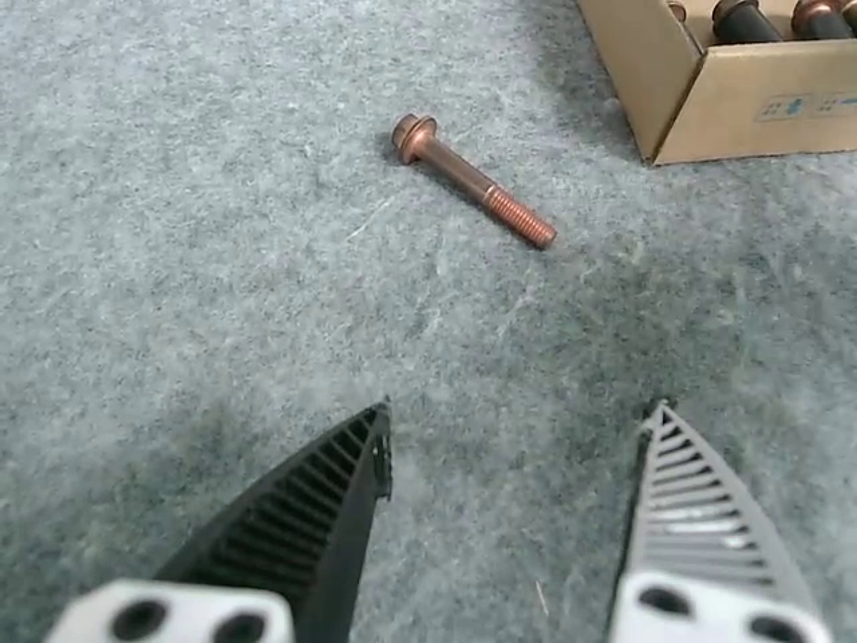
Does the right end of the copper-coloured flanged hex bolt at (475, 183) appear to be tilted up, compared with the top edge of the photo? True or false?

False

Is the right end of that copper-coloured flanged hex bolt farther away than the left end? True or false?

False

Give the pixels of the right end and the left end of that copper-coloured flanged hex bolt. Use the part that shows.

(550, 243) and (398, 122)

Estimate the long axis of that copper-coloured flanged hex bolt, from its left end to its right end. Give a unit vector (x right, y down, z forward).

[0.72, 0.64, -0.26]

